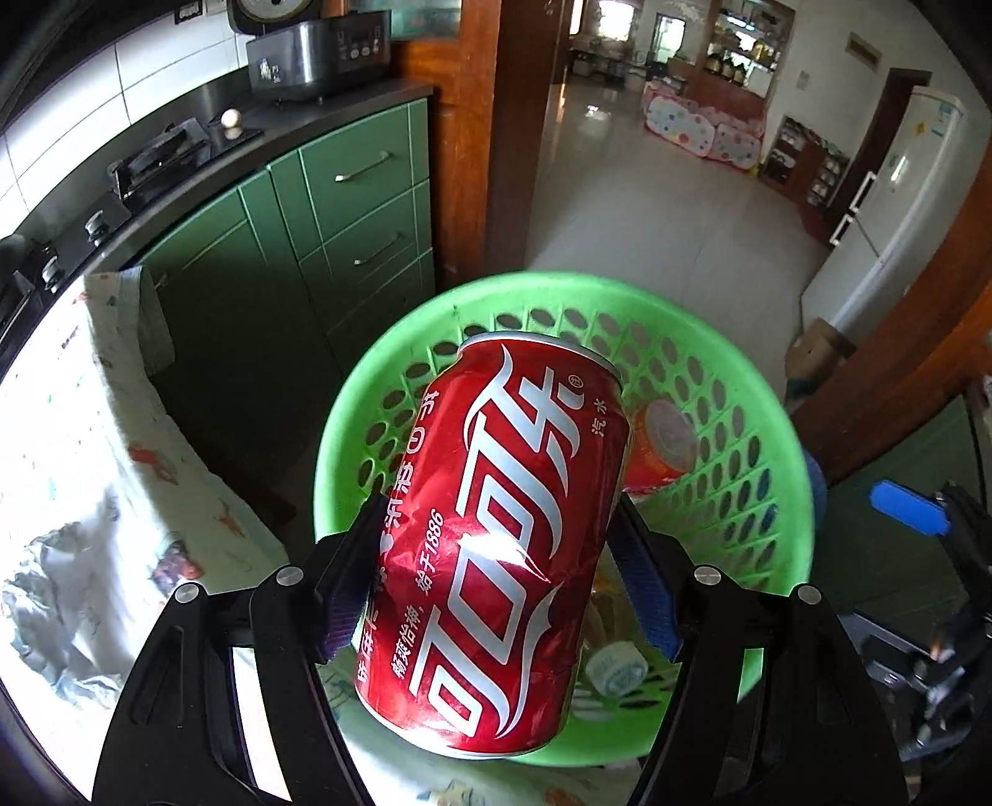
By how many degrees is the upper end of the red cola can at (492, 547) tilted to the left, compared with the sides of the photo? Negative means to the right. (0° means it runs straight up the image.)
-14
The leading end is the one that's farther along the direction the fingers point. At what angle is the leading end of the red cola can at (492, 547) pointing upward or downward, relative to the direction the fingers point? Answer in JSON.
{"direction": "up", "degrees": 55}
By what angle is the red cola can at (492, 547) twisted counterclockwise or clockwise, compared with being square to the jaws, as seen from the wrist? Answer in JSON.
{"direction": "CW", "degrees": 16}
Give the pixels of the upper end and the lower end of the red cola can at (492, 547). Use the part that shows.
(541, 335) and (438, 753)
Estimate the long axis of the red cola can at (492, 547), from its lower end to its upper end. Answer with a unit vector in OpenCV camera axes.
[0.23, -0.92, 0.32]
